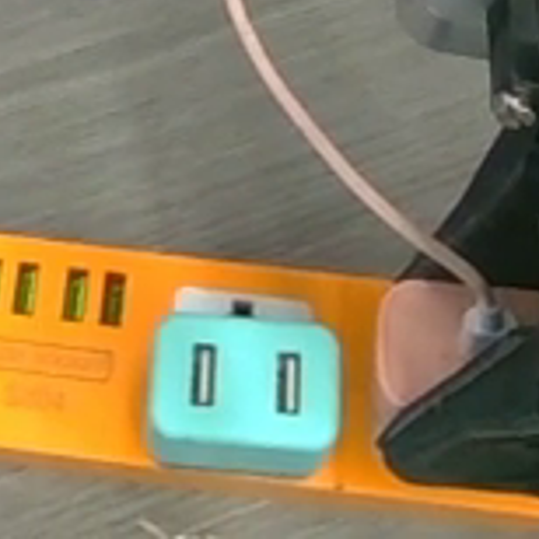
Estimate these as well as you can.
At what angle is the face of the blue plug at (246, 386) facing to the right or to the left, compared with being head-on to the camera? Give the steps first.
Normal (right, down, forward): [0.07, -0.22, -0.97]
Result: 3 deg to the right
